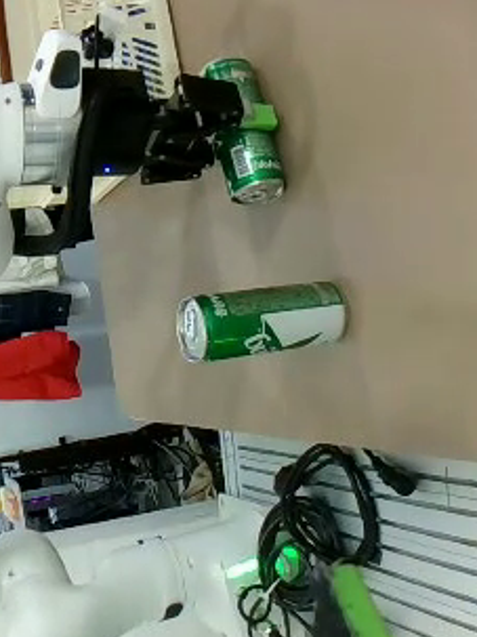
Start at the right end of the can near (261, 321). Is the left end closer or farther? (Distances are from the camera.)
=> Closer
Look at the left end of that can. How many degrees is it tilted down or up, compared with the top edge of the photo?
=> Down by 7°
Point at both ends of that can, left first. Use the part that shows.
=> (178, 332) and (345, 311)
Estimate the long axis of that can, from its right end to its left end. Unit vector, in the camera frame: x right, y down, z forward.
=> (-0.90, 0.11, -0.42)
